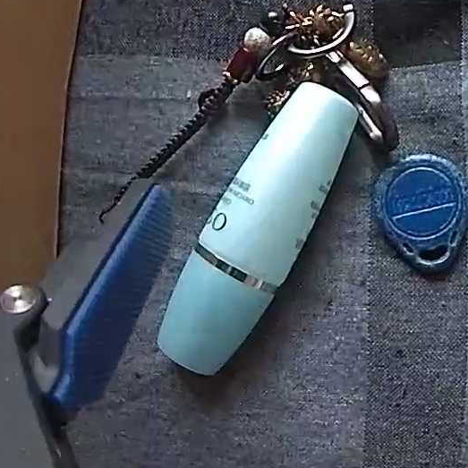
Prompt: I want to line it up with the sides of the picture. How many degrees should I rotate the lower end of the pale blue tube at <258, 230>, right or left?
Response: Turn it 29° right

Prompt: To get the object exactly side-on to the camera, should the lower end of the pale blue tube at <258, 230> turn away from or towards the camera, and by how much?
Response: Turn it 2° towards the camera

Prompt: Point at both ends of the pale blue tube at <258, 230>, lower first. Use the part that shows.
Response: <183, 366> and <333, 91>

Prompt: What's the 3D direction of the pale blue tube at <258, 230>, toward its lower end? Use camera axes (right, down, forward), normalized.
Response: (-0.48, 0.87, 0.05)

